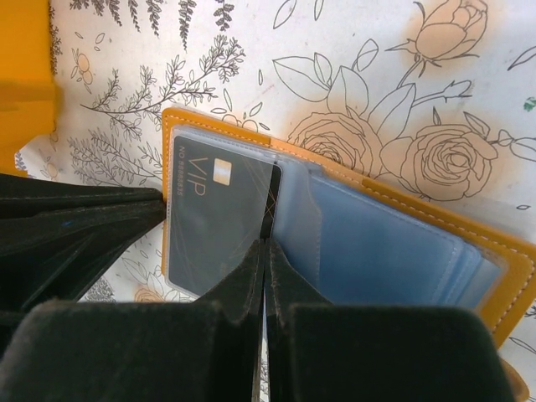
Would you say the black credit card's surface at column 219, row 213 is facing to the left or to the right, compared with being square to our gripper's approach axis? left
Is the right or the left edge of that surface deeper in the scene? left
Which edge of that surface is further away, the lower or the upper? lower
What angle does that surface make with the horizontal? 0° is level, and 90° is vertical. 4 degrees
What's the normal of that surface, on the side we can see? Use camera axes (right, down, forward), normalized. x=-0.44, y=0.34, z=-0.83
